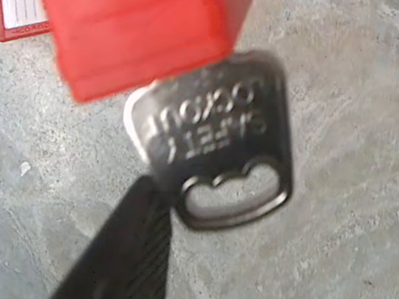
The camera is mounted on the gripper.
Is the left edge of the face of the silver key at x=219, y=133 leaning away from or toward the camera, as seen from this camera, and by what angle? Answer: 0°
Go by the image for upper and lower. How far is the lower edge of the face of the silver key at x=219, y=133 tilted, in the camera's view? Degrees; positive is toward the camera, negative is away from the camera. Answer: -23
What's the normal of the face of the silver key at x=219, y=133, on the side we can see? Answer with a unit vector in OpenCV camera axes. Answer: [-0.02, 0.41, -0.91]
